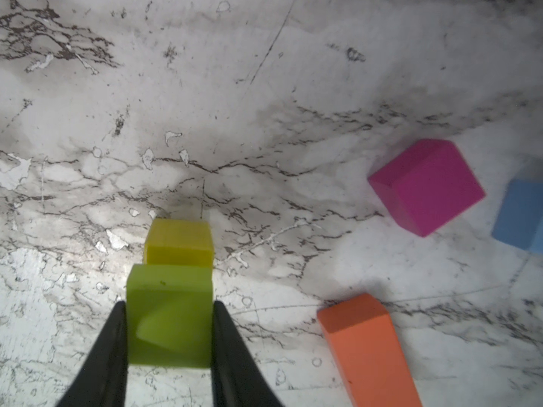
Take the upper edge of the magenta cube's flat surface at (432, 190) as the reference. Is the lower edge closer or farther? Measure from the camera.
farther
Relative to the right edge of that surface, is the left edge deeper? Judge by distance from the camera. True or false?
false
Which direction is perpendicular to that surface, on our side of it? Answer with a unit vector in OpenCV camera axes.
x=0.30, y=0.29, z=-0.91
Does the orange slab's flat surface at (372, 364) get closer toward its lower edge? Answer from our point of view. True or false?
false
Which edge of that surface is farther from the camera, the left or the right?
right
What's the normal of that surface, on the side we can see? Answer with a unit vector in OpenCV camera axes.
x=0.28, y=0.28, z=-0.92
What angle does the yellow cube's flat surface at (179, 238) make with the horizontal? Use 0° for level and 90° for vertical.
90°
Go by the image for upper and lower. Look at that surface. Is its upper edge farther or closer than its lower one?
farther
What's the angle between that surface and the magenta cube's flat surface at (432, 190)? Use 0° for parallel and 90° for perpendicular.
90°
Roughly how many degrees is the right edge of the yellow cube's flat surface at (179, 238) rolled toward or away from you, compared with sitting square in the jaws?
2° away
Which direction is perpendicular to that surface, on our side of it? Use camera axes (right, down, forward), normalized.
x=0.12, y=-0.96, z=-0.26
